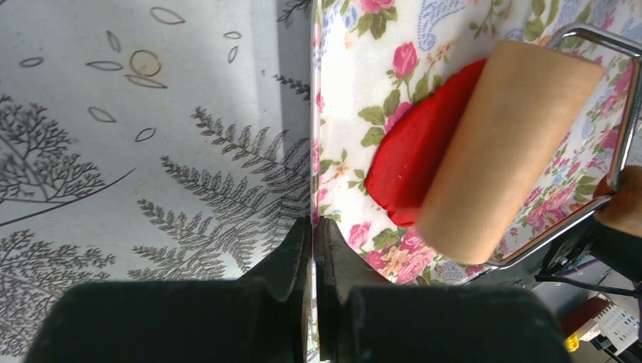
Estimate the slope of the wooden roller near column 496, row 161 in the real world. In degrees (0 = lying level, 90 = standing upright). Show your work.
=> Ends: lower column 448, row 256; upper column 552, row 49
Axis, upper to lower (right, down, forward): [-0.21, 0.87, 0.44]
Up: [0.46, 0.52, -0.72]
Result: 2°.
